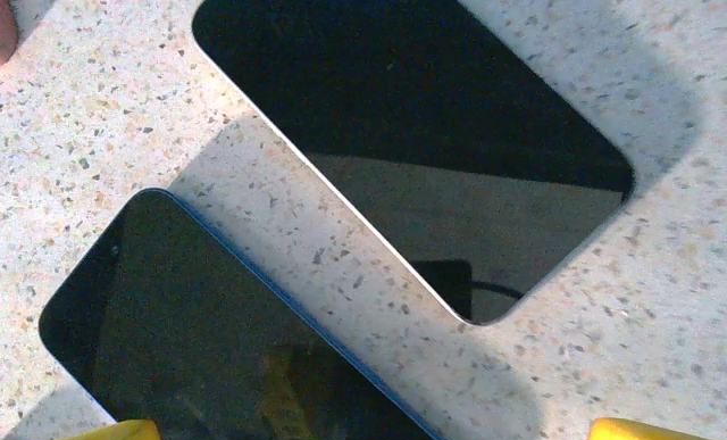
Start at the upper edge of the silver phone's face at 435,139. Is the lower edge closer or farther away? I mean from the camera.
Closer.
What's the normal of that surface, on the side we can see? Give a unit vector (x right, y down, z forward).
x=-0.14, y=-0.17, z=-0.98
